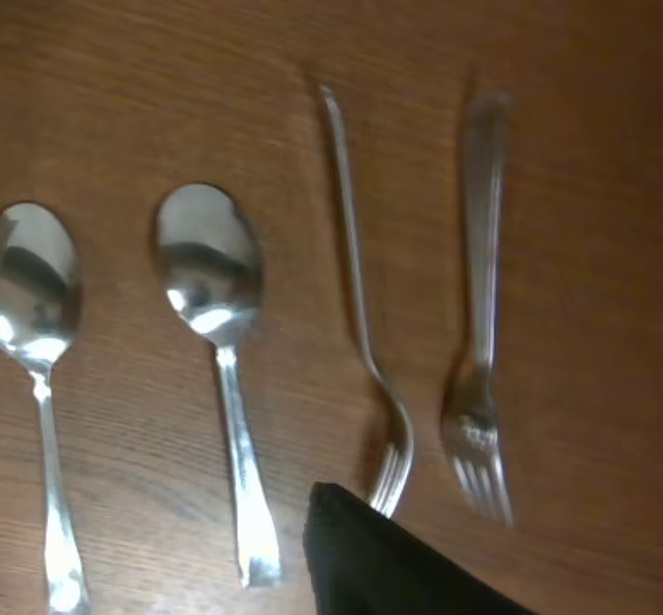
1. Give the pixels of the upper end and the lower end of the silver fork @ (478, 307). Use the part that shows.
(489, 94) and (466, 516)
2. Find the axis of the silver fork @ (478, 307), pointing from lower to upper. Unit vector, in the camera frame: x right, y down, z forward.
[0.02, -0.99, -0.13]
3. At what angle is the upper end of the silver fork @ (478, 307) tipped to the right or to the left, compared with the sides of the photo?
3 deg to the right
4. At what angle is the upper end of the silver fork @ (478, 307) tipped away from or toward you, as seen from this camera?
8 deg toward me
